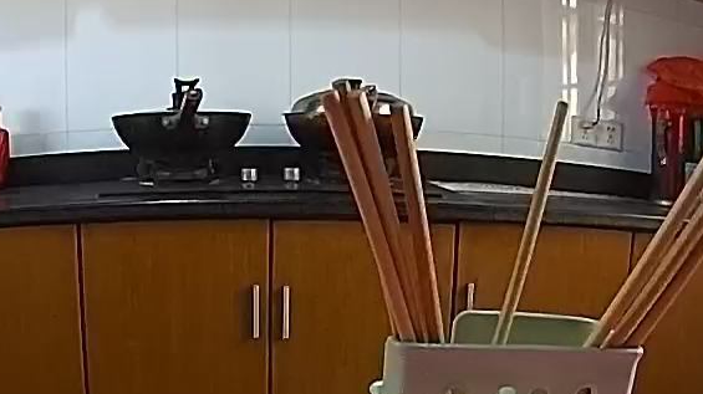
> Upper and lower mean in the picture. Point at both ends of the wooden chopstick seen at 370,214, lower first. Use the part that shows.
407,340 and 329,90
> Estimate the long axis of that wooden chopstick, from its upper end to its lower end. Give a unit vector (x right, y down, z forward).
[0.27, 0.87, 0.41]
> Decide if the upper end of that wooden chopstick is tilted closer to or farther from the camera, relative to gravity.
Closer
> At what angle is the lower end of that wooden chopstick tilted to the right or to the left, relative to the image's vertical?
Right by 17 deg
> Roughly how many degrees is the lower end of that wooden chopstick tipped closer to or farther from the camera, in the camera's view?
Farther by 27 deg
